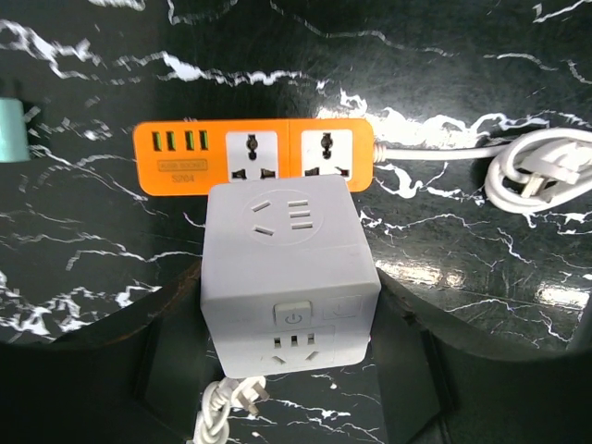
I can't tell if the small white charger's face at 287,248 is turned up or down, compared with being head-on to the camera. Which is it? up
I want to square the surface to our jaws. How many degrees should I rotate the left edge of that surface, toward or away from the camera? turn it toward the camera by 1°
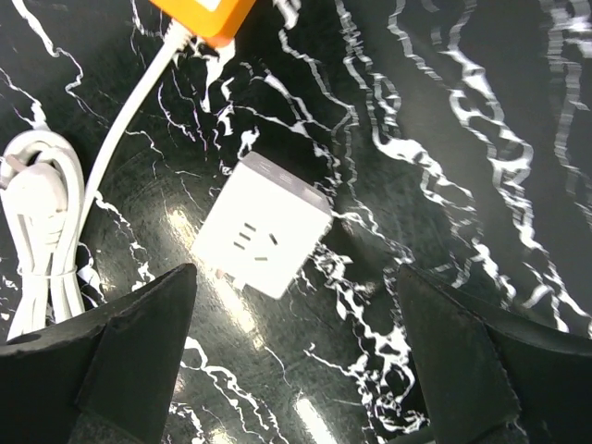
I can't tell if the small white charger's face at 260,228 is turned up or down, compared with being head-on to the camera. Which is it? down
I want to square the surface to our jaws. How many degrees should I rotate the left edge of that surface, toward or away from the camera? 0°
